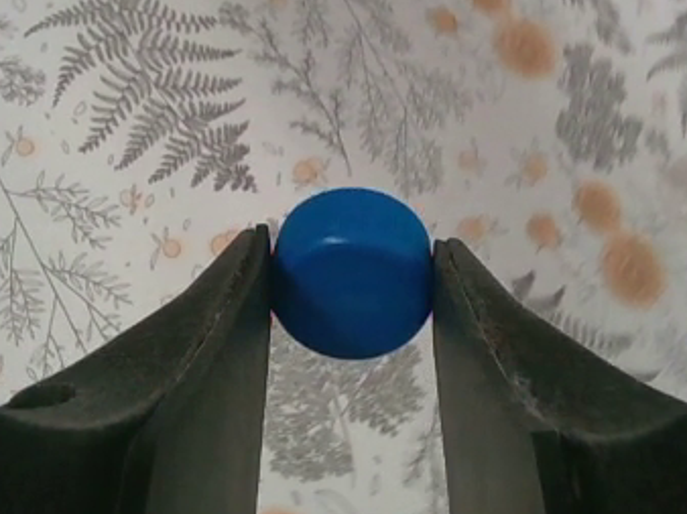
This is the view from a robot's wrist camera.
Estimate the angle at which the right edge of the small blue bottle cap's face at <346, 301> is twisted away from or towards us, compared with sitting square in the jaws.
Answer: 1 degree away
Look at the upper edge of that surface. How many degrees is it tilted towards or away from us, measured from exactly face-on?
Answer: 38 degrees towards
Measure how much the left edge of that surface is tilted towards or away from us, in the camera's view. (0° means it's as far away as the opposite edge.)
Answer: 0 degrees
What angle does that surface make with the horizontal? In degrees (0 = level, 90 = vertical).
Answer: 52 degrees
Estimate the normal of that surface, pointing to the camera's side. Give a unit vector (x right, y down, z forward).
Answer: [0.00, 0.58, -0.82]
